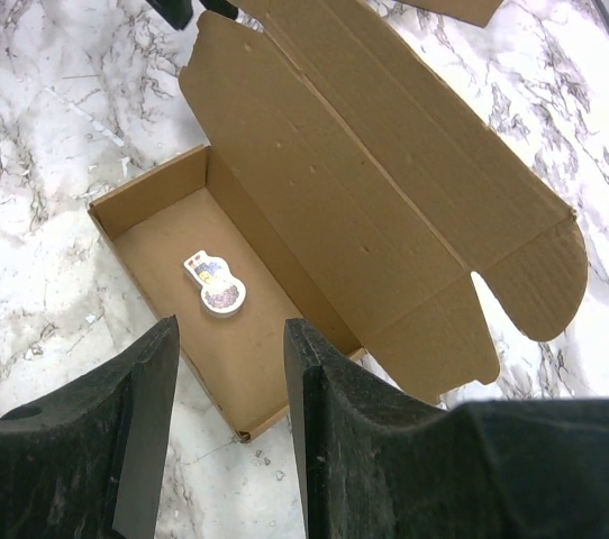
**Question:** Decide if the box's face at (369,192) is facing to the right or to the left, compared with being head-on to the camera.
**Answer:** left

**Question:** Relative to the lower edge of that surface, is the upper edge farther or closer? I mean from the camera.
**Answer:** closer

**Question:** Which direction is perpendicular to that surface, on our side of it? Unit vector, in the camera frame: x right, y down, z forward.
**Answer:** x=-0.67, y=0.36, z=-0.65

